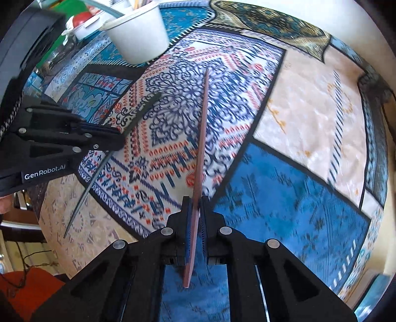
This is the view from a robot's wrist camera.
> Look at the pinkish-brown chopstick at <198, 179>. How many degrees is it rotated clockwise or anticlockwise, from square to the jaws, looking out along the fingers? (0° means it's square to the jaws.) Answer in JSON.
{"direction": "clockwise", "degrees": 6}
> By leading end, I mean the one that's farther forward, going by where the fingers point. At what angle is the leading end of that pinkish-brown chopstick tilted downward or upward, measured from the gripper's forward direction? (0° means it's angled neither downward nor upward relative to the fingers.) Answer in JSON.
{"direction": "up", "degrees": 60}
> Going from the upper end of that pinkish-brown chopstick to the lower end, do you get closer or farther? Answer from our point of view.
closer
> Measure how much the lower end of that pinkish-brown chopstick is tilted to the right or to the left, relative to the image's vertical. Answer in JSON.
{"direction": "left", "degrees": 5}
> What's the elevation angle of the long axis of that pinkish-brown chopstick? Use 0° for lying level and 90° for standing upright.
0°
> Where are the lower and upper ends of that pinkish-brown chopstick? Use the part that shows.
<187, 287> and <207, 68>
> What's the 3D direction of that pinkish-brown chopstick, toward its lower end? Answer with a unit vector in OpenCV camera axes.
(-0.09, 0.96, -0.28)
